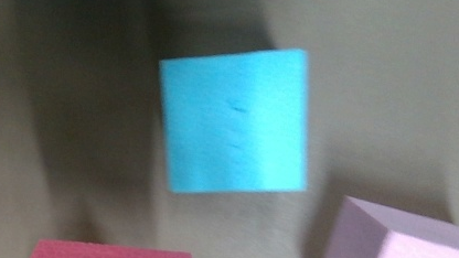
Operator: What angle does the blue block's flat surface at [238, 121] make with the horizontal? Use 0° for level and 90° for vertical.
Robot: 2 degrees
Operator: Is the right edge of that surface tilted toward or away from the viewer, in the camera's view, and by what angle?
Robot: 1 degree away from the viewer
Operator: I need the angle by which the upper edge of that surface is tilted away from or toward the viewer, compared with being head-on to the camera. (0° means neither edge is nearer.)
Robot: 6 degrees toward the viewer
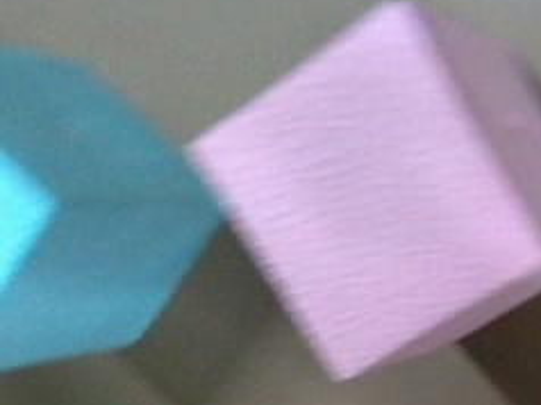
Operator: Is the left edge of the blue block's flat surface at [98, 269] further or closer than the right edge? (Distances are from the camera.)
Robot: closer
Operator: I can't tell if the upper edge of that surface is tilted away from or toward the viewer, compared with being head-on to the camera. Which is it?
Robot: toward the viewer
